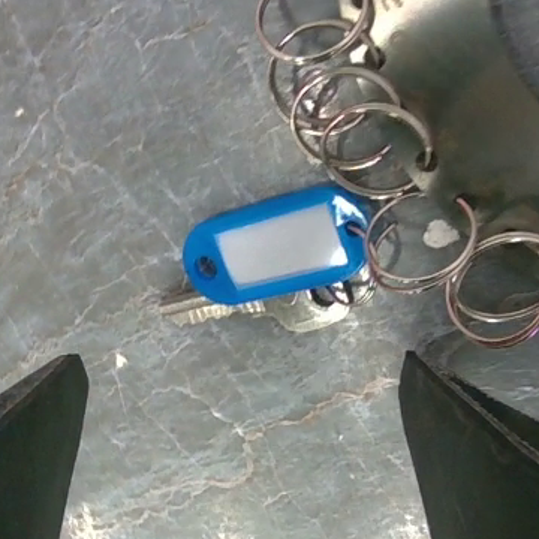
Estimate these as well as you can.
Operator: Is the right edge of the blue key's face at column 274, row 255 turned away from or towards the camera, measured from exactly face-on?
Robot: Towards
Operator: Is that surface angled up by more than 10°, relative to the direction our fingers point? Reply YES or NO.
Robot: YES
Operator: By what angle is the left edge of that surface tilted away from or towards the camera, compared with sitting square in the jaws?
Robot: 22° away
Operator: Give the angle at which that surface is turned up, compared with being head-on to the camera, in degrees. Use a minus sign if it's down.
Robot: -21
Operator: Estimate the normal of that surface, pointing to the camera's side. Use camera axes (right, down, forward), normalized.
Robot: x=-0.34, y=0.35, z=-0.87
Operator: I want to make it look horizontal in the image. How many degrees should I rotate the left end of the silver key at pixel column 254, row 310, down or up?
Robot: Turn it 2° down
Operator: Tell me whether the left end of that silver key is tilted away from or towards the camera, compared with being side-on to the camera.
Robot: Away
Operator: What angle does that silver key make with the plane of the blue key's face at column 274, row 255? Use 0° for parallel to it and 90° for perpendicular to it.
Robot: 1°
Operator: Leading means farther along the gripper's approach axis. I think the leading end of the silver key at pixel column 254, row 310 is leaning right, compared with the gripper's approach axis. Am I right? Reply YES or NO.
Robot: NO
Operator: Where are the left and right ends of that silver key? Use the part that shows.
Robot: column 159, row 307 and column 349, row 314
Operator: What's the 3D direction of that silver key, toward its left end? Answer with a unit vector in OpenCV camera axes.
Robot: x=-0.93, y=-0.01, z=0.38
